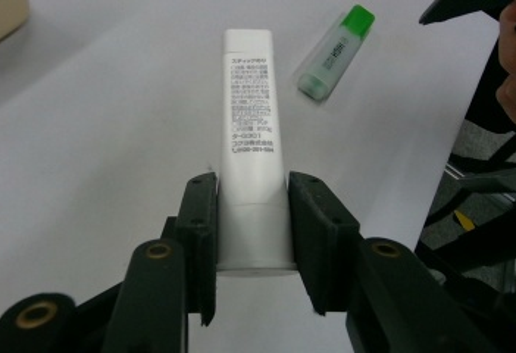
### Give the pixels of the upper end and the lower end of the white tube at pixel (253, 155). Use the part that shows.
(246, 28) and (258, 275)

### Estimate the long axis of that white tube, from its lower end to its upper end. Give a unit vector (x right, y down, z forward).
(-0.05, -0.93, 0.36)

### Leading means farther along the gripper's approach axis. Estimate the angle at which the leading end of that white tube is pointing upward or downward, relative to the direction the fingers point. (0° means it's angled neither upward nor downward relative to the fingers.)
51 degrees upward

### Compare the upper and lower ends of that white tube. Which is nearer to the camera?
the lower end

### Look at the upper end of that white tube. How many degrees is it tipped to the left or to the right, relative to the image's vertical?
3 degrees to the left

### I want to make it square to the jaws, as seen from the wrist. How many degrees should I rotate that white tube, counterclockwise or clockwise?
turn it 1 degree clockwise

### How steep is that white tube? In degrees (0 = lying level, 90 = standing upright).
2 degrees

